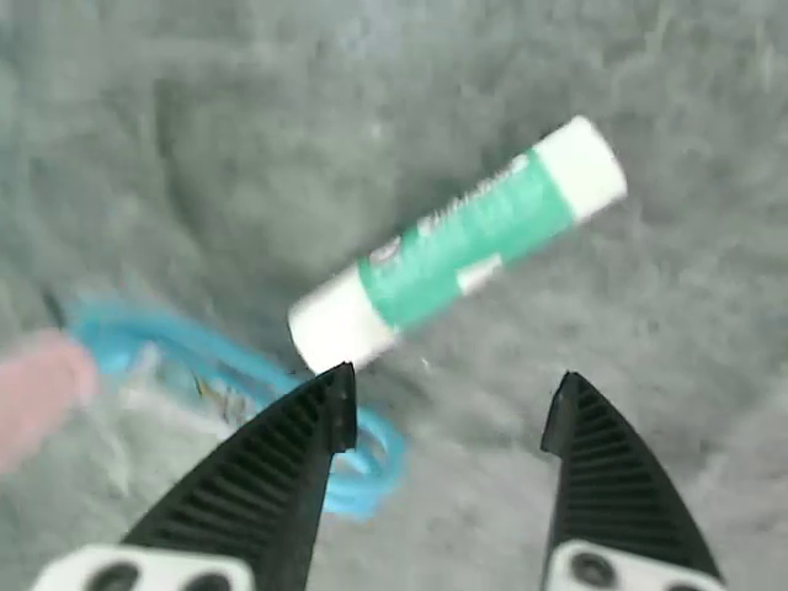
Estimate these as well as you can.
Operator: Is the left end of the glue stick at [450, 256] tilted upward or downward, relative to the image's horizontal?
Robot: Down.
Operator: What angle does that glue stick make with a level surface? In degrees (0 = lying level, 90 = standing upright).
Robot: 2 deg.
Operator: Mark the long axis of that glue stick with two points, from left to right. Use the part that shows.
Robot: [302, 356] and [610, 148]
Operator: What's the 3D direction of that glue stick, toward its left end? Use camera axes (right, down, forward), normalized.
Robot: [-0.81, 0.55, 0.22]
